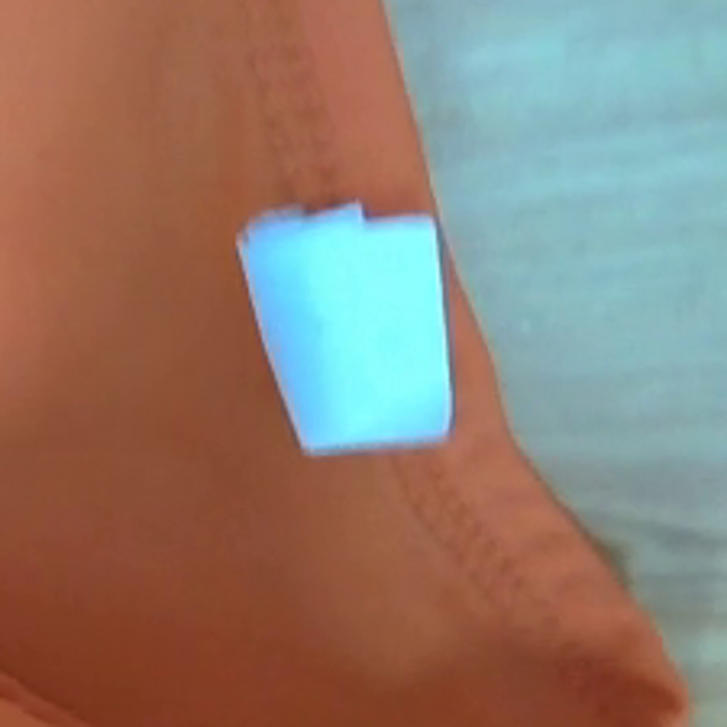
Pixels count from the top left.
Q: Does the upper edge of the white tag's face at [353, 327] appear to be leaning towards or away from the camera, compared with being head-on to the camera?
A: towards
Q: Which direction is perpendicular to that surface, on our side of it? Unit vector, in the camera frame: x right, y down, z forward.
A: x=0.06, y=0.45, z=-0.89
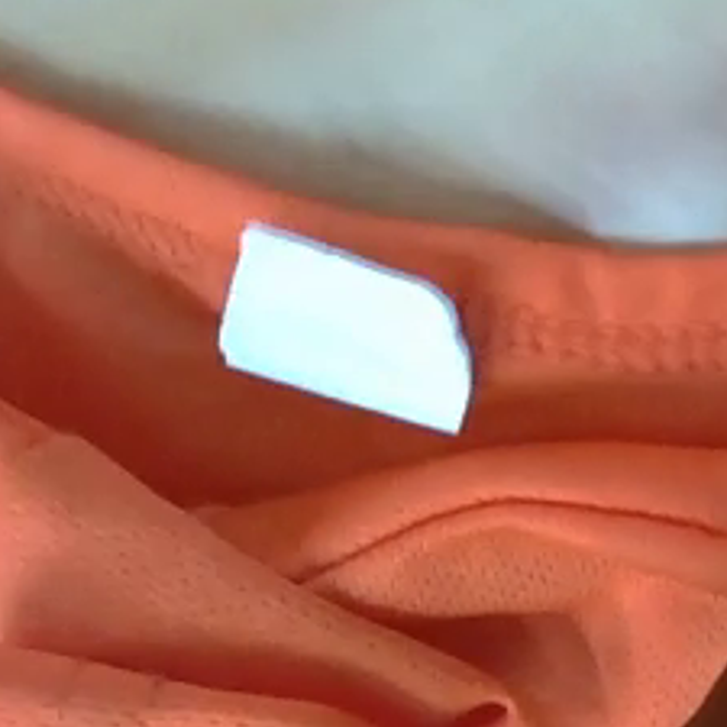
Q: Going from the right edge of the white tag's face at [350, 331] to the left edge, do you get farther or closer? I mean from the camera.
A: farther
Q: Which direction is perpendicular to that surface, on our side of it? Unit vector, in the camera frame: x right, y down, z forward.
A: x=-0.44, y=0.31, z=-0.84
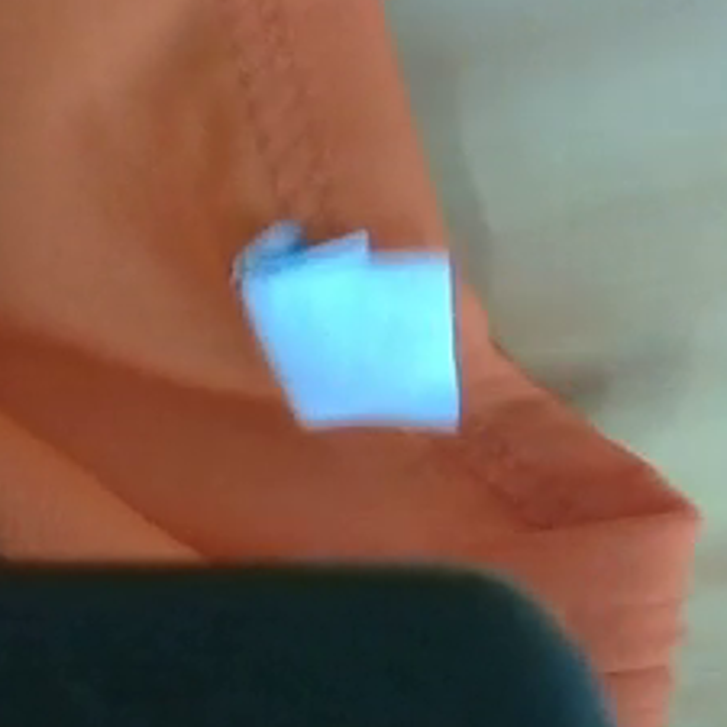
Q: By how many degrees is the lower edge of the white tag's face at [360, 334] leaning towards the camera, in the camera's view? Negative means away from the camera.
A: -45
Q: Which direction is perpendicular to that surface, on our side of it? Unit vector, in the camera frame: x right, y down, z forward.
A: x=0.26, y=0.69, z=-0.67
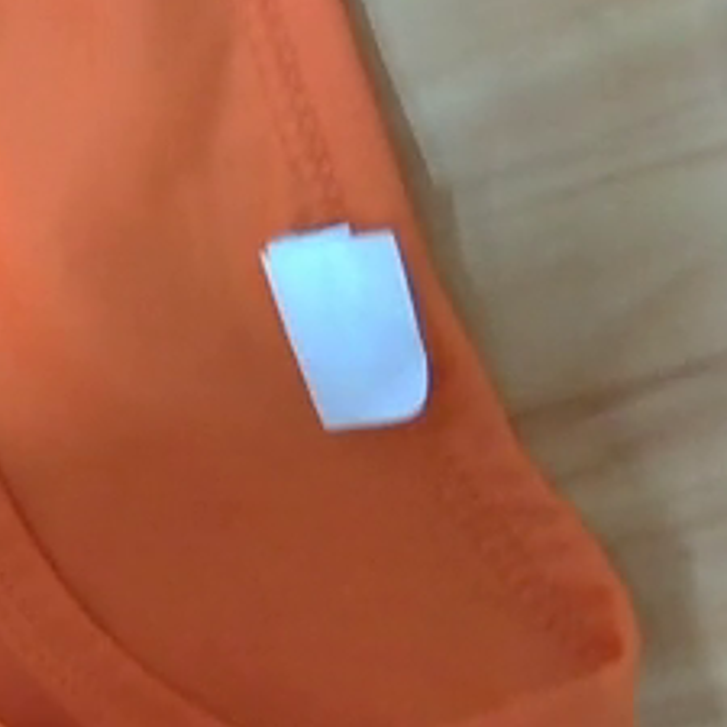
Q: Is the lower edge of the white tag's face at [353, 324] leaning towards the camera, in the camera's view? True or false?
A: false
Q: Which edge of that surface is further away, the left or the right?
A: left
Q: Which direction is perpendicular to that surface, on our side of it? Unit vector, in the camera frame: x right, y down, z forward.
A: x=-0.22, y=0.36, z=-0.91
